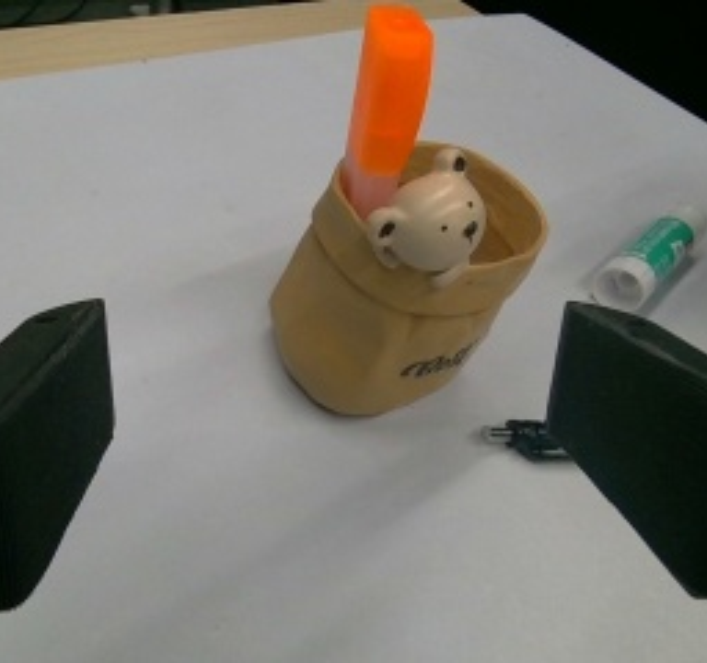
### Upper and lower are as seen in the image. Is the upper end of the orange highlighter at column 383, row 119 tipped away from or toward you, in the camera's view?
Toward me.

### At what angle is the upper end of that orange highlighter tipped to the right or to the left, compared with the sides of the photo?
13° to the right.

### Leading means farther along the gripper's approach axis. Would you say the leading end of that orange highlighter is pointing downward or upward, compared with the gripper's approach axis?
Downward.

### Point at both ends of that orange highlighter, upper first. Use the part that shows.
column 408, row 7 and column 361, row 219

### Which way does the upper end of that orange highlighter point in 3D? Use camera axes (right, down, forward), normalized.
[0.17, -0.69, -0.70]

